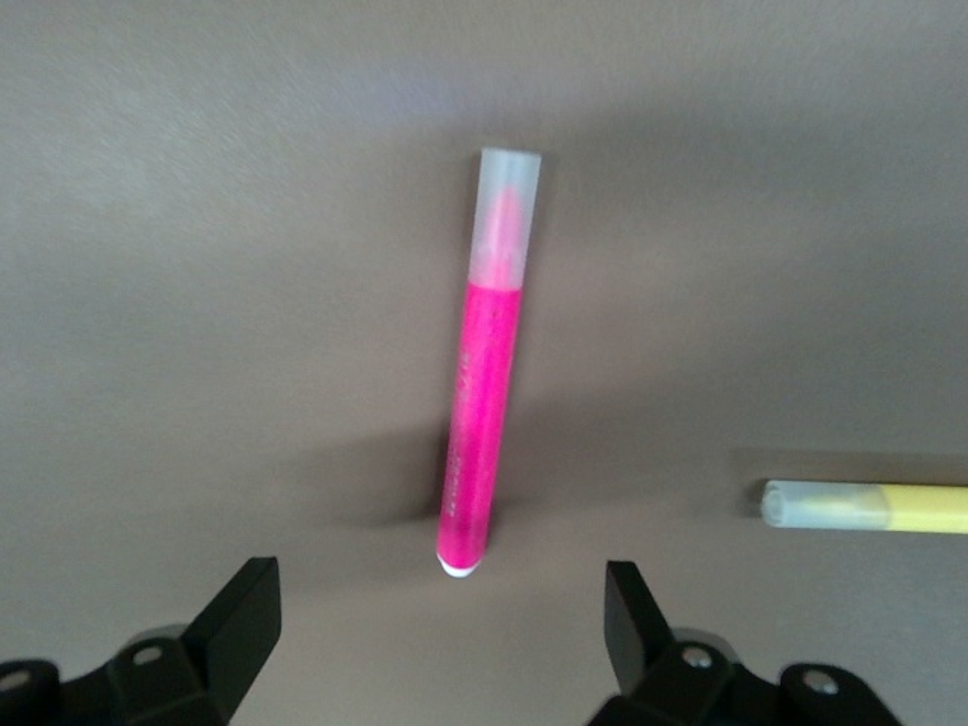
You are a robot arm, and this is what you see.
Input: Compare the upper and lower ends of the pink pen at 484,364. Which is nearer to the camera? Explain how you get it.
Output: Ends: lower 456,577; upper 512,150
Axis, upper to lower (right, down, forward): x=-0.12, y=0.93, z=0.33
Result: The upper end
